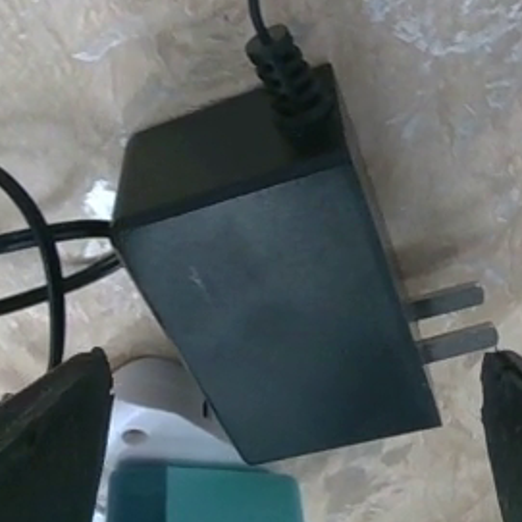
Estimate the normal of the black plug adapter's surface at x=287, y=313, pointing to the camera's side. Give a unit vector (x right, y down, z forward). x=-0.01, y=0.64, z=-0.76
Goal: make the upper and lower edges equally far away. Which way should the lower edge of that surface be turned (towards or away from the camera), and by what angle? turn it 44 degrees towards the camera
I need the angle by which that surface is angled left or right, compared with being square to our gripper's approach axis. 2 degrees right
